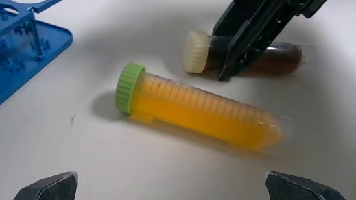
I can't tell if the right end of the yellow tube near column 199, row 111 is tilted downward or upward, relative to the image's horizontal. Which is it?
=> Down
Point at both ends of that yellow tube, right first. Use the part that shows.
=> column 286, row 140 and column 117, row 85
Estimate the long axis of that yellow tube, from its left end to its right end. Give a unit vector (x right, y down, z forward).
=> (0.94, 0.31, -0.12)
